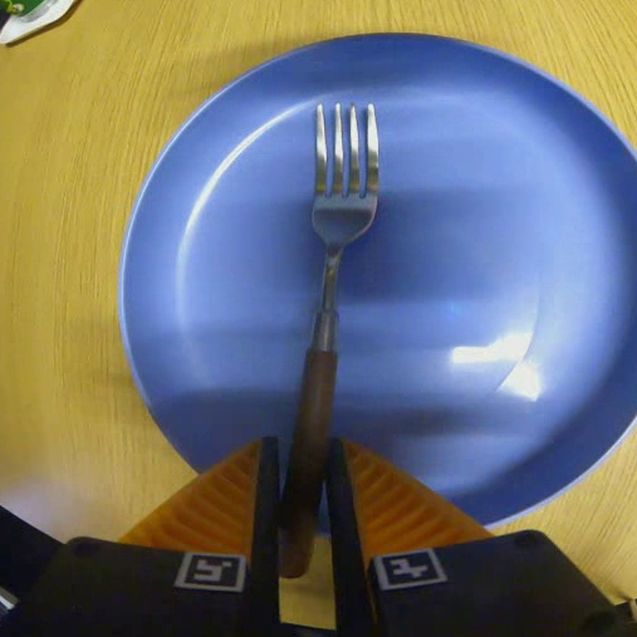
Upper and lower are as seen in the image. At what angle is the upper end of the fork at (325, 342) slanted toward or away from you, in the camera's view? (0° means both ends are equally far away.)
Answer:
Away from me by 8°.
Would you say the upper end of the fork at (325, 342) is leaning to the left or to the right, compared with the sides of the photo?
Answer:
To the right.
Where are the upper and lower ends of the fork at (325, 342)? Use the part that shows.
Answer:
(355, 103) and (286, 577)
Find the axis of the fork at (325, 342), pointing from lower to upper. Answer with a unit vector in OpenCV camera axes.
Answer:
[0.12, -0.98, 0.15]
